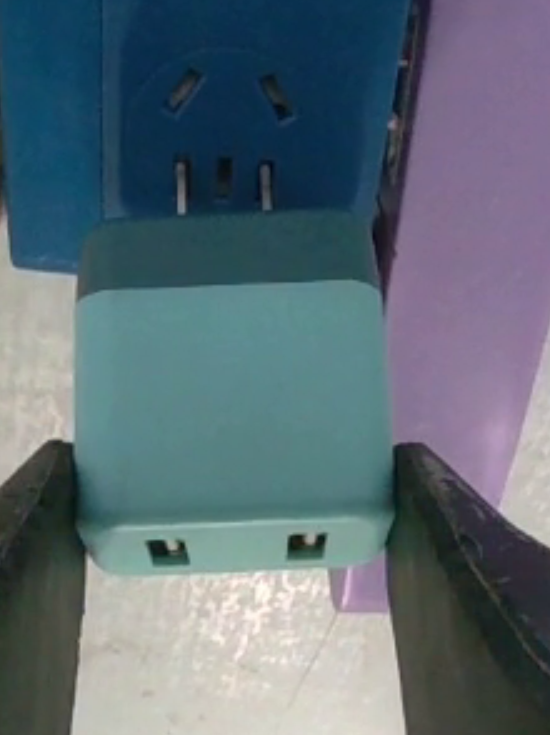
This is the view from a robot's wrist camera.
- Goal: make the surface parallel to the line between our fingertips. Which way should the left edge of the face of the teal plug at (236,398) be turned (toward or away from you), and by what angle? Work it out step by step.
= Normal (right, down, forward): x=0.01, y=-0.38, z=-0.92
Line between the fingertips: x=1.00, y=-0.01, z=0.02
Result: 0°
